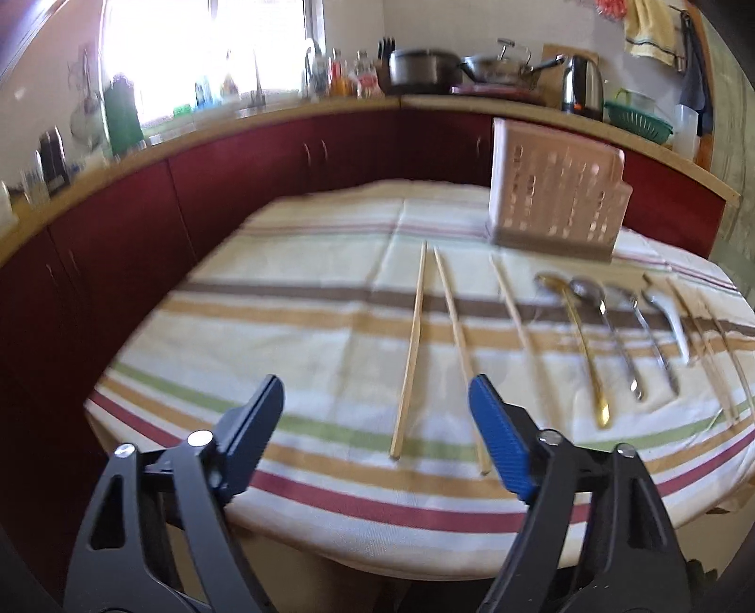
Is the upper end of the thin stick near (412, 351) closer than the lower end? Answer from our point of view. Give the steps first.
Ends: upper (425, 241); lower (395, 459)
Axis, lower to upper (right, down, forward): (0.18, -0.66, 0.73)
Result: No.
